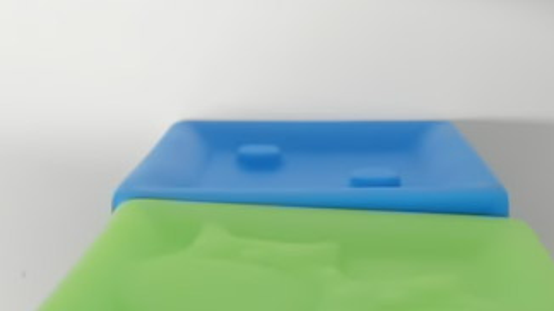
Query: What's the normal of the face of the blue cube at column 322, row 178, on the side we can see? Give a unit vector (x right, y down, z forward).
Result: [-0.01, -0.98, -0.21]
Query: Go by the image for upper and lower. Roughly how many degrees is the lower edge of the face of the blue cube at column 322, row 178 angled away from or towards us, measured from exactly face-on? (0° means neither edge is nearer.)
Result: 76° towards
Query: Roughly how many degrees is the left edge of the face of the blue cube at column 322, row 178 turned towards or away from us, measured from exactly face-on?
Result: 0°
